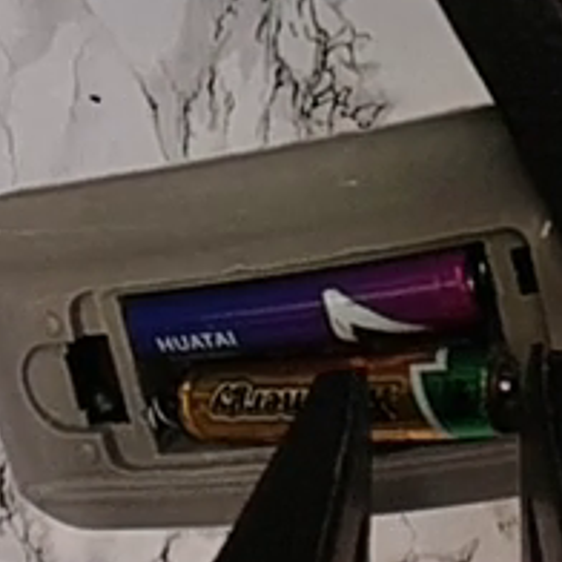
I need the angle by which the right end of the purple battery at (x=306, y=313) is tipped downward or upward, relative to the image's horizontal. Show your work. Ends: right (x=485, y=287); left (x=126, y=331)
Result: 7° upward
